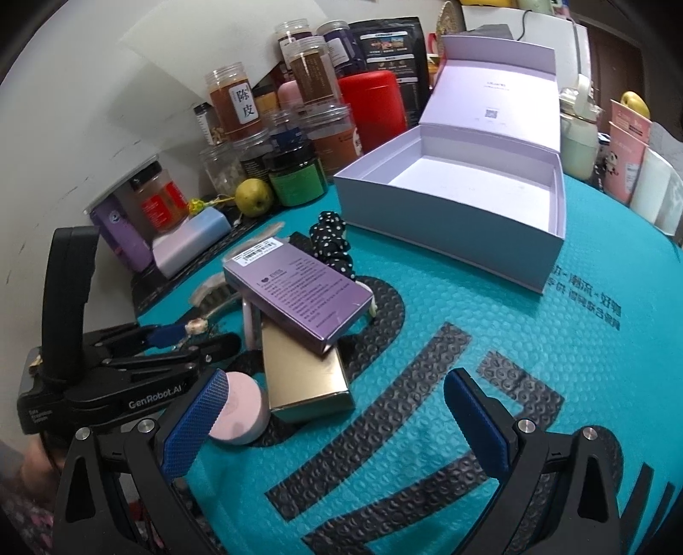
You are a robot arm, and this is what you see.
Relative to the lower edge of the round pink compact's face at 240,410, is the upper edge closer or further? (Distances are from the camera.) Further.
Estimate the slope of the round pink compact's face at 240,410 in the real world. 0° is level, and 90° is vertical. 2 degrees.
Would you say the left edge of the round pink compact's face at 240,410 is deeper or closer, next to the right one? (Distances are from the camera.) Deeper.
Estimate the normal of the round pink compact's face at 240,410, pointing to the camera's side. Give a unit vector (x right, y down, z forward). [-0.20, -0.66, -0.72]
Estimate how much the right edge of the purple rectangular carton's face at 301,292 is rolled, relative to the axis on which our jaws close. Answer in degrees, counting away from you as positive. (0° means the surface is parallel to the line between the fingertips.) 7
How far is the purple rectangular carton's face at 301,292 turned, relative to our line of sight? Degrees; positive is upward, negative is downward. 46
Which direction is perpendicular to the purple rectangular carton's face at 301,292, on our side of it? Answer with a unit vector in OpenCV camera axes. [0.13, -0.75, -0.65]
